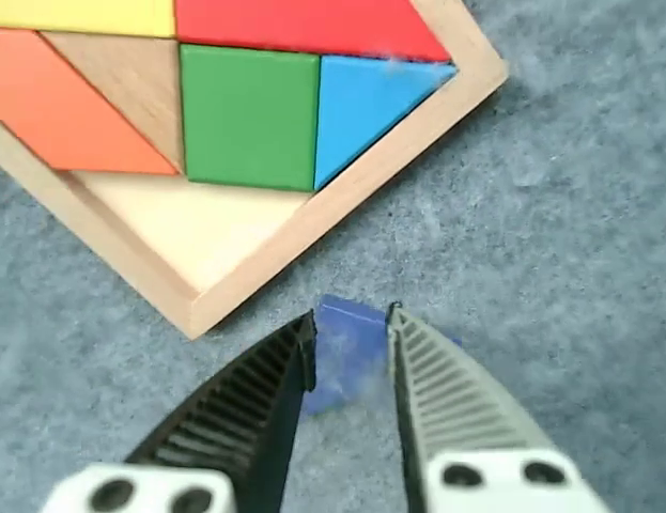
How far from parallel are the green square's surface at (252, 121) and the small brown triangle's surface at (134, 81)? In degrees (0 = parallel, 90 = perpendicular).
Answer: 1 deg
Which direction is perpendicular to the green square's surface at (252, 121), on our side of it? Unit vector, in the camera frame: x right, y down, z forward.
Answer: [-0.06, 0.36, -0.93]
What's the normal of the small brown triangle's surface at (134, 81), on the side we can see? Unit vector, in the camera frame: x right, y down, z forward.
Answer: [-0.06, 0.37, -0.93]
